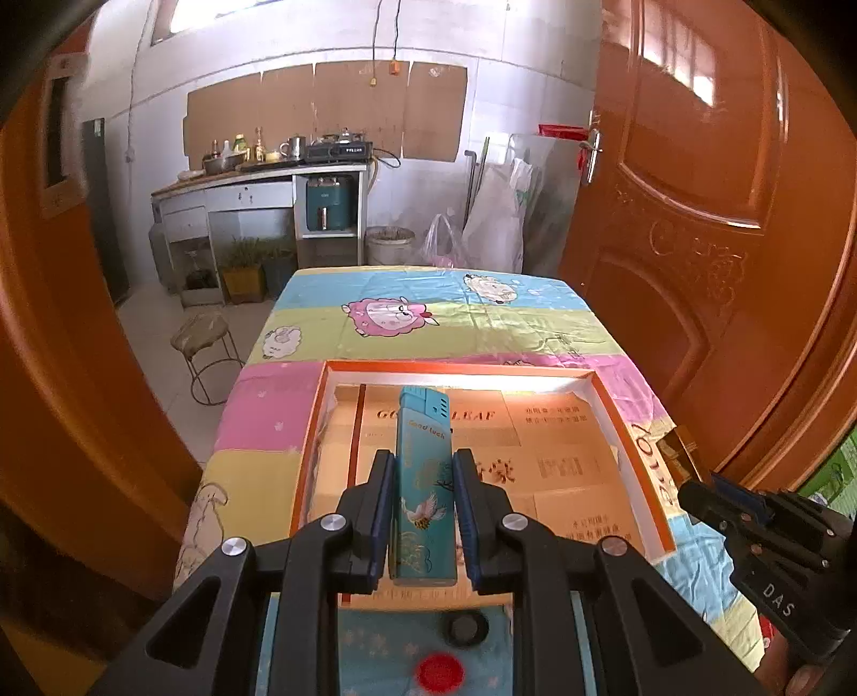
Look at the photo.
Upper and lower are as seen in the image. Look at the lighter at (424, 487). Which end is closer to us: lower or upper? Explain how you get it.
Ends: lower (424, 586); upper (424, 386)
Axis, upper to lower (right, down, forward): [0.01, 0.69, -0.72]
Result: The lower end.
